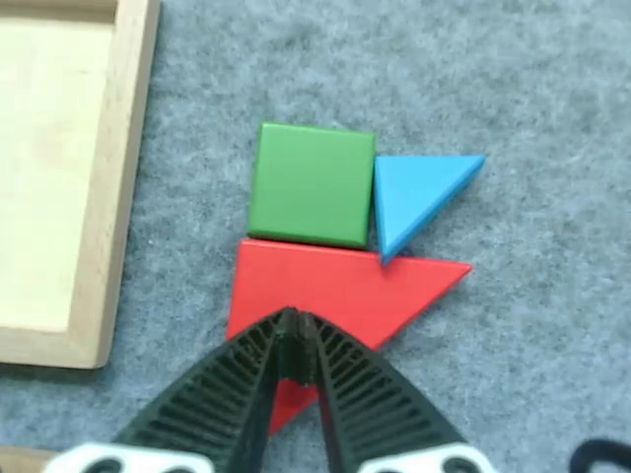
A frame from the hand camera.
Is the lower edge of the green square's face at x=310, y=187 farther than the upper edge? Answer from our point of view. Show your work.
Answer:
Normal (right, down, forward): [-0.01, -0.14, -0.99]
Result: No.
